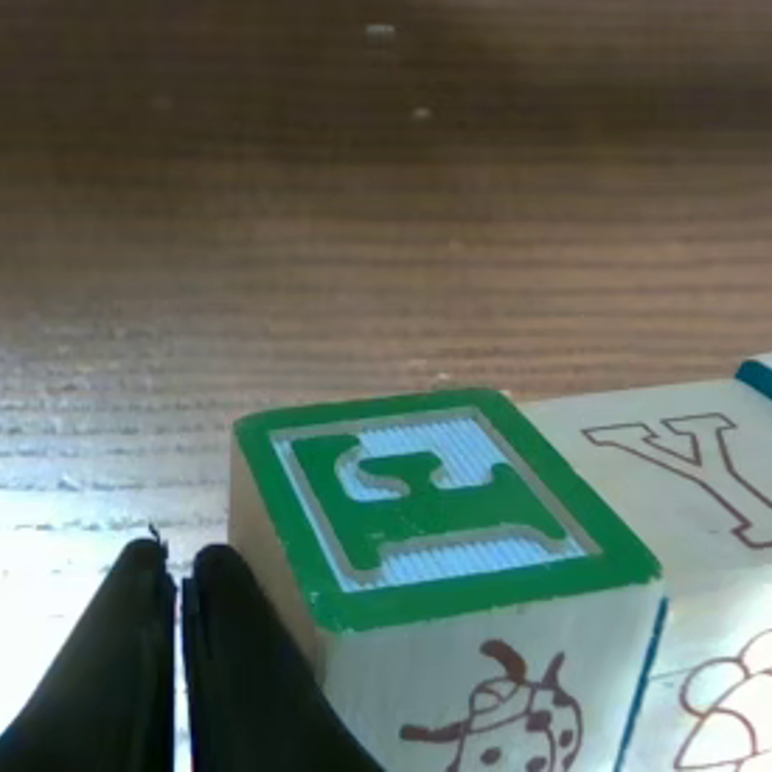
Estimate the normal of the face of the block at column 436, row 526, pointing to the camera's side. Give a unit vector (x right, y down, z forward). [0.12, -0.81, -0.58]
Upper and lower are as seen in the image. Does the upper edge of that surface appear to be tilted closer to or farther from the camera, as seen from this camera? farther
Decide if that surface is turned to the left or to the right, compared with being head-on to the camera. right
